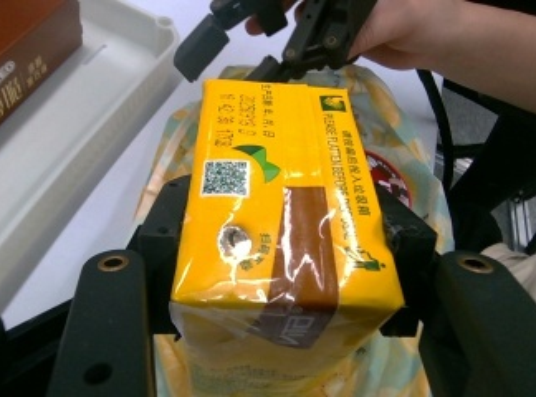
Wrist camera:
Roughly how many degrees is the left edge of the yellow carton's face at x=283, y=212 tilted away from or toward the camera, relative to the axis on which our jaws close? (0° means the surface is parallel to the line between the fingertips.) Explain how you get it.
Normal (right, down, forward): (0.14, -0.57, -0.81)
Line between the fingertips: (1.00, 0.00, 0.10)
Result: Toward by 4°.
